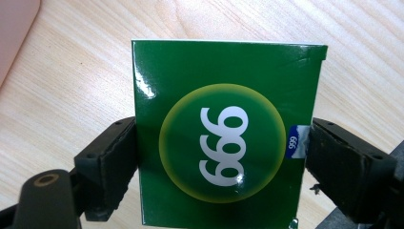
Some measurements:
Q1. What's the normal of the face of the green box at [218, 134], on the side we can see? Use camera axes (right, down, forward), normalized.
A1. x=-0.05, y=0.25, z=-0.97

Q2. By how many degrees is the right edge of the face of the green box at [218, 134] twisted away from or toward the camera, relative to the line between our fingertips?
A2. Toward the camera by 3°.

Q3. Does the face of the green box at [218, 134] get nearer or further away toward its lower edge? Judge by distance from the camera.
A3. Further away.

